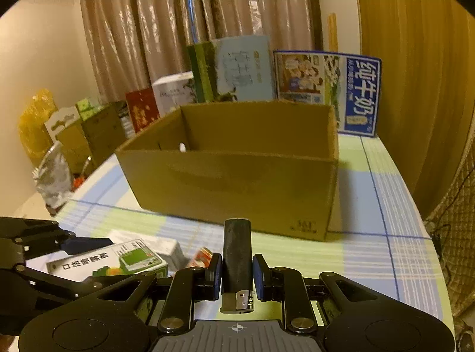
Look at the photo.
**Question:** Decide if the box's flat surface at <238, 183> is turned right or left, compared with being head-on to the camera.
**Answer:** Left

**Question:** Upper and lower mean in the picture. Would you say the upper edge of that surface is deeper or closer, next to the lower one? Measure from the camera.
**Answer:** Closer

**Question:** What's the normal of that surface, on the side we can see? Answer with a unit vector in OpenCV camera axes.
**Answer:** (-0.33, 0.57, -0.75)

